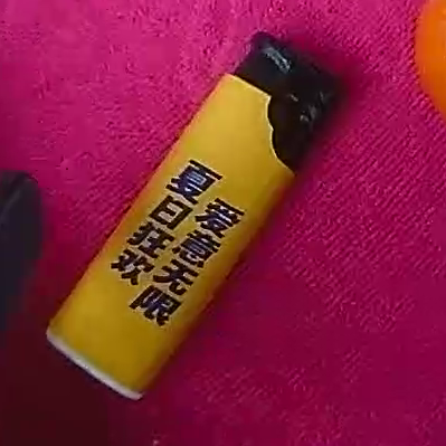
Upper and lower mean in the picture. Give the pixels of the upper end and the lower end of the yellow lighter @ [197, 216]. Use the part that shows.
[300, 50] and [93, 378]
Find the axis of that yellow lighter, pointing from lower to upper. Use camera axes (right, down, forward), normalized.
[0.52, -0.85, 0.08]
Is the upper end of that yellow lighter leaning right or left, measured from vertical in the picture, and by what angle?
Right by 32°.
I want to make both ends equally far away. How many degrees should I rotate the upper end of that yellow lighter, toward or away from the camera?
Turn it toward the camera by 4°.
